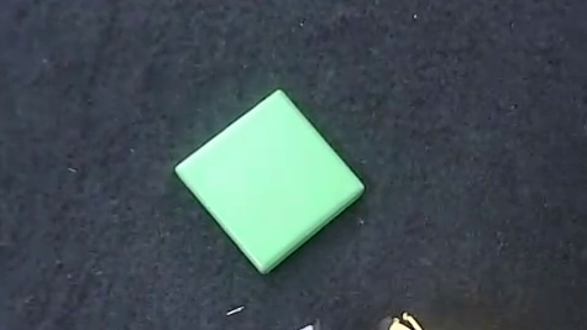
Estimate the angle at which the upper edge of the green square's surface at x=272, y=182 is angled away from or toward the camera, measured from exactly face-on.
15° away
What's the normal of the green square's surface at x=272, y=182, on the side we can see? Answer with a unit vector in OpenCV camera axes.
(-0.01, -0.28, -0.96)
